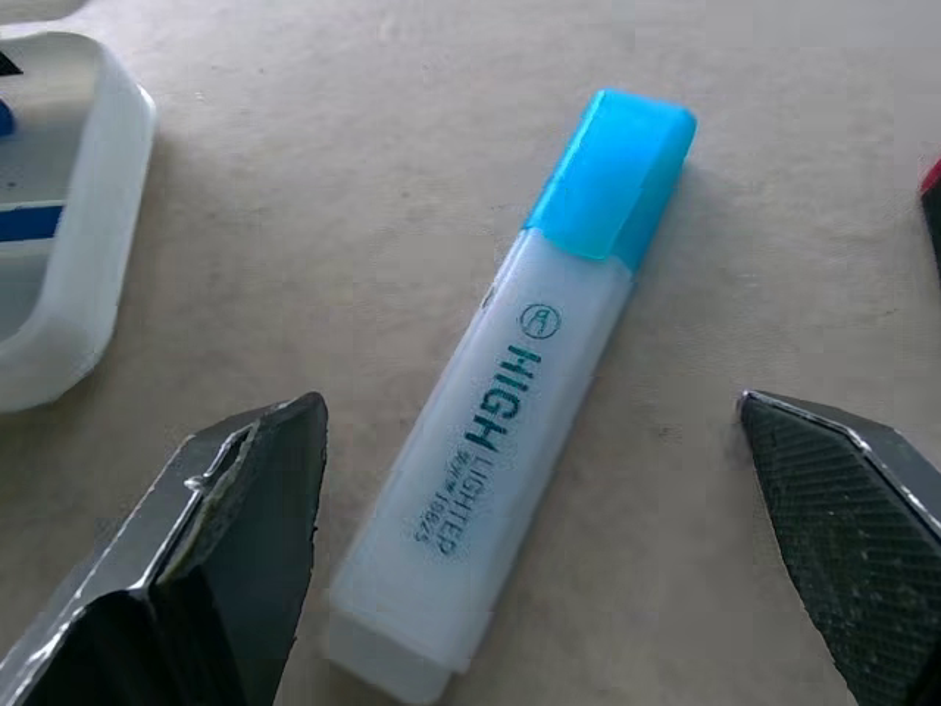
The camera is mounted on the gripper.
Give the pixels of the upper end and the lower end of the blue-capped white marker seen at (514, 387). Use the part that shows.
(652, 95) and (372, 684)
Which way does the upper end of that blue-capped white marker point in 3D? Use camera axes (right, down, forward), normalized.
[0.43, -0.84, 0.33]
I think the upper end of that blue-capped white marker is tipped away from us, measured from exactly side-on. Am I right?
yes
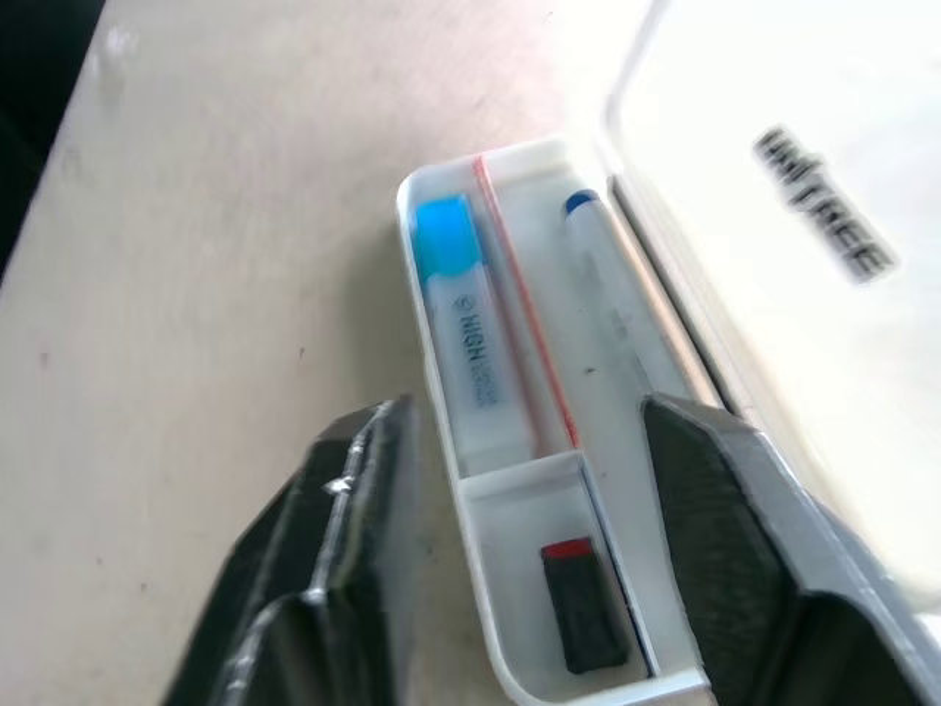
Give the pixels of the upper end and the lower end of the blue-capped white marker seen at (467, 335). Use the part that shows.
(433, 201) and (500, 467)
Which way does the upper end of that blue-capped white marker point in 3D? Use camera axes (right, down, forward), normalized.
[-0.22, -0.89, 0.41]
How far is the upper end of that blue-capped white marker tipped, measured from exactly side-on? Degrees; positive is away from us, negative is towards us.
27
